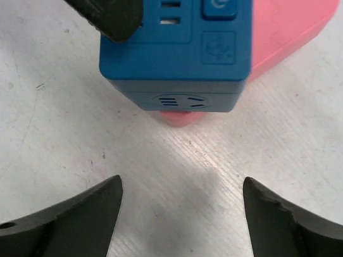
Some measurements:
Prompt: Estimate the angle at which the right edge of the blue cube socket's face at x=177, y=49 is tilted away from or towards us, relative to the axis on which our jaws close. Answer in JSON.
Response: {"direction": "towards", "degrees": 1}

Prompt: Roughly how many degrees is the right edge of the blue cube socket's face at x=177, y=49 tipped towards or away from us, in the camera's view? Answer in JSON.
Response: {"direction": "towards", "degrees": 5}

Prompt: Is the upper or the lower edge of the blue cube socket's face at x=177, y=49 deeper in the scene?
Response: upper

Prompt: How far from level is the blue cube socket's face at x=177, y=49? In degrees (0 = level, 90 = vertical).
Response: 9°

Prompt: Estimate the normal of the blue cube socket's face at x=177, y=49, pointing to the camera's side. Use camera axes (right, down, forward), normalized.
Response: x=-0.11, y=-0.10, z=-0.99

